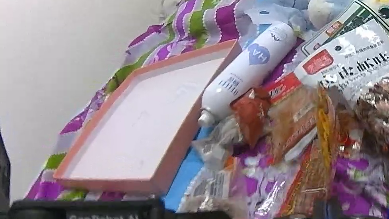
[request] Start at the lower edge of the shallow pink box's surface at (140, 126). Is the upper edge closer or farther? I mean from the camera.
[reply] farther
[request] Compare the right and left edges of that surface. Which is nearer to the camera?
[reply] right
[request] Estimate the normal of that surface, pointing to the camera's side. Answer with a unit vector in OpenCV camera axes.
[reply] [-0.47, -0.75, -0.46]
